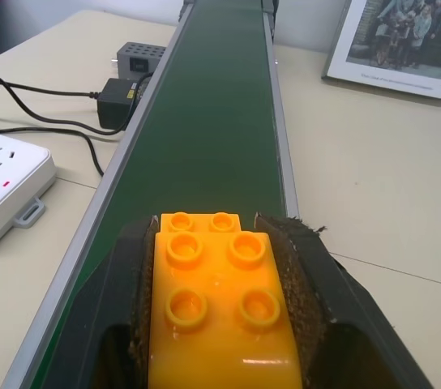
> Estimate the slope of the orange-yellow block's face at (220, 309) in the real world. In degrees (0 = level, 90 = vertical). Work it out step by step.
Normal (right, down, forward): (0.06, -0.74, -0.67)
Up: (0.15, -0.71, -0.69)
Result: 6 deg
